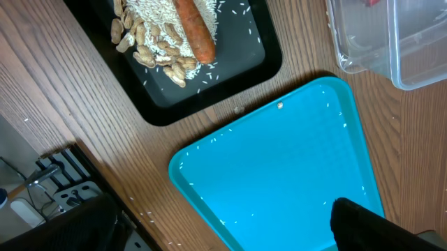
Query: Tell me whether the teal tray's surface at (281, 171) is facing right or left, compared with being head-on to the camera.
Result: Right
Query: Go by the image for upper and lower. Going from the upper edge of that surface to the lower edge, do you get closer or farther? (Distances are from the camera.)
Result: Farther
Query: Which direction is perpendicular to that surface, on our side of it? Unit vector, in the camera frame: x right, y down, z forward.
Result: [0.11, 0.44, -0.89]
